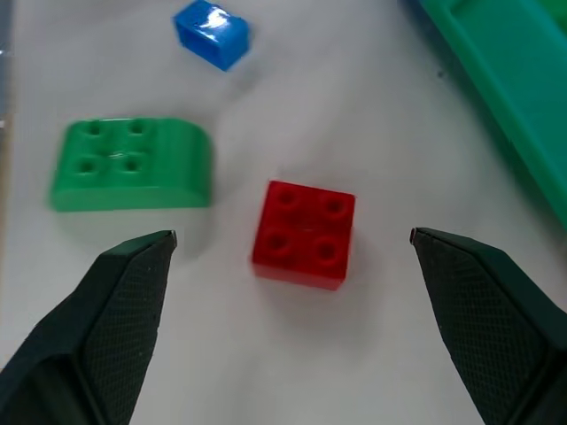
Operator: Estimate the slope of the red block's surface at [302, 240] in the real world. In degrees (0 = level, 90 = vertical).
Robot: 2°
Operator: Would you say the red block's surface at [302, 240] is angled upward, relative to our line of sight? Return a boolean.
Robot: true
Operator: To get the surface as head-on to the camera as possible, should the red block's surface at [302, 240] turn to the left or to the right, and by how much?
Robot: turn it left by 3°
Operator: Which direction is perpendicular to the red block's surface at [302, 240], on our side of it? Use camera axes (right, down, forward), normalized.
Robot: [0.00, -0.38, -0.93]
